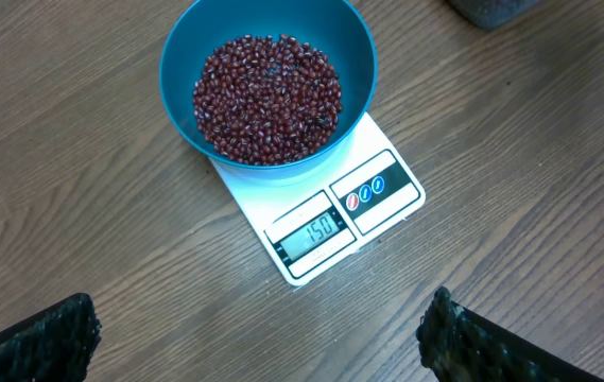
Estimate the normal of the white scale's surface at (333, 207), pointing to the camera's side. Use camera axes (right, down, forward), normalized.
(0.07, -0.16, -0.98)

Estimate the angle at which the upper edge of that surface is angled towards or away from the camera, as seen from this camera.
away from the camera by 6 degrees

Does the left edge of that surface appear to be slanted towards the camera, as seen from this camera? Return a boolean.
true

